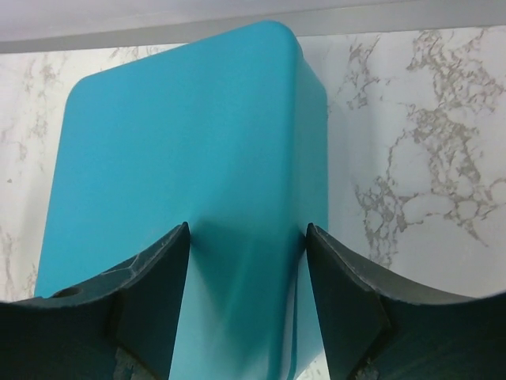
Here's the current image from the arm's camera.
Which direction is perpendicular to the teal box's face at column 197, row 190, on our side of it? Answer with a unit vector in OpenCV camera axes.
[-0.44, -0.21, -0.87]

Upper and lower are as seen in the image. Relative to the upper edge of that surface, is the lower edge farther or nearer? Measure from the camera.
Nearer.

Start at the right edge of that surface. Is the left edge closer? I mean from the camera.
No.

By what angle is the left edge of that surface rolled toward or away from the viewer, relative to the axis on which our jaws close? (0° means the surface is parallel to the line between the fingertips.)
27 degrees away.

